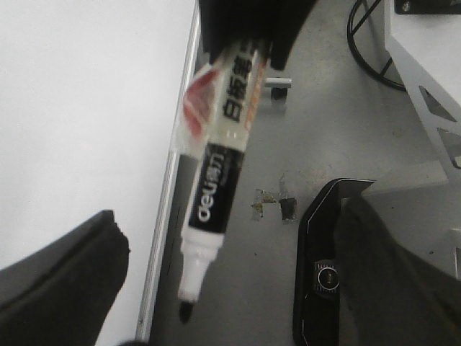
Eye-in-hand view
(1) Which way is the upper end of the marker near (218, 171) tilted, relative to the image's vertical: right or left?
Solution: right
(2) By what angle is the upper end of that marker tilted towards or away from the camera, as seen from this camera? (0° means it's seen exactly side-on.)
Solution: away by 3°
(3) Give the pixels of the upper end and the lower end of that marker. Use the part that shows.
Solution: (248, 37) and (186, 311)
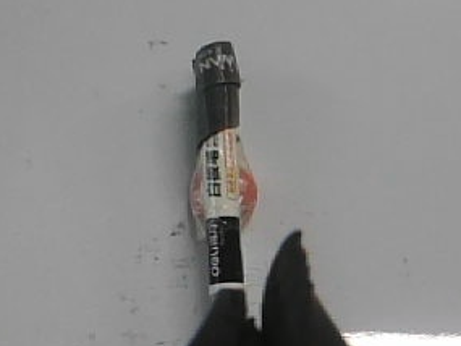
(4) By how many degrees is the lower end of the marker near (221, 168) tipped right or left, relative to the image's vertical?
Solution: right by 2°
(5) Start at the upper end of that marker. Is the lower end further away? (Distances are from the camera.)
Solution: no
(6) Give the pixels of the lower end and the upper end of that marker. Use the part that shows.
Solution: (226, 294) and (216, 43)
